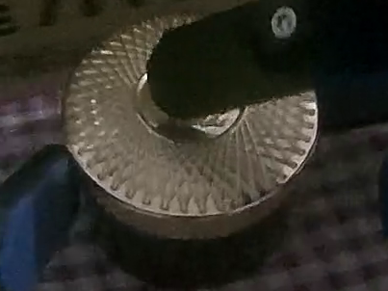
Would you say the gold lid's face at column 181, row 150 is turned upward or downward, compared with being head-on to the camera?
up
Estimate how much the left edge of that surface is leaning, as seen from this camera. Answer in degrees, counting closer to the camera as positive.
-3
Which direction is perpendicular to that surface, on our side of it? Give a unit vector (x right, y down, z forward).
x=-0.03, y=-0.42, z=-0.91
